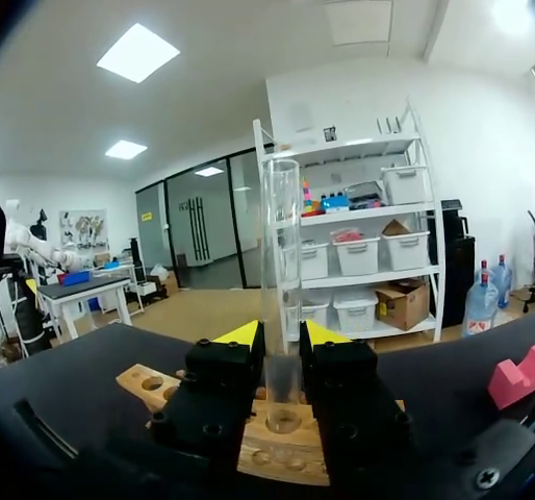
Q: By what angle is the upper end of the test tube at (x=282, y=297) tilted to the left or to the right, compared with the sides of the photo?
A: 0°
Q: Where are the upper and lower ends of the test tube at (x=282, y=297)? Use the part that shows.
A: (x=282, y=158) and (x=284, y=432)
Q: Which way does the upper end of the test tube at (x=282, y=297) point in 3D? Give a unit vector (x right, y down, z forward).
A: (0.01, -0.99, 0.12)
